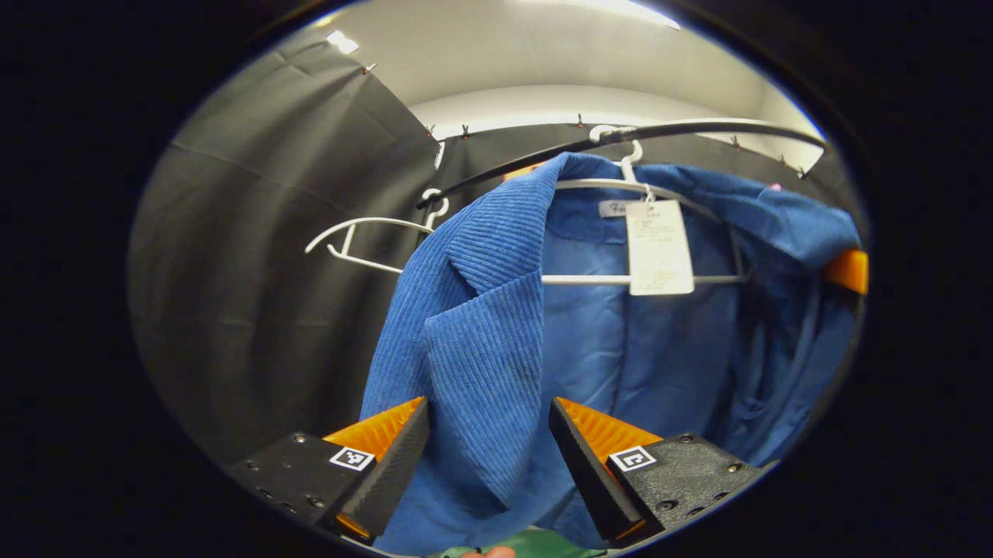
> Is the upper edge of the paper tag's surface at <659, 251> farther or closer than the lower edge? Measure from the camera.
Farther.
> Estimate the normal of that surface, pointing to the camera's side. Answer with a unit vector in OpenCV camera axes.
(-0.52, -0.30, -0.80)
